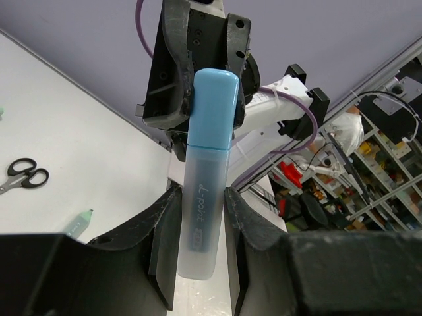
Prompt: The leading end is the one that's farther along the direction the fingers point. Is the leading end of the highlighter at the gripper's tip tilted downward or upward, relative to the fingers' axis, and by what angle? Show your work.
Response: Ends: upper (220, 70); lower (190, 278)
Axis, lower to upper (right, down, forward): x=0.14, y=-0.96, z=-0.23
Fingers: x=0.00, y=-0.77, z=0.64
Result: 53° upward

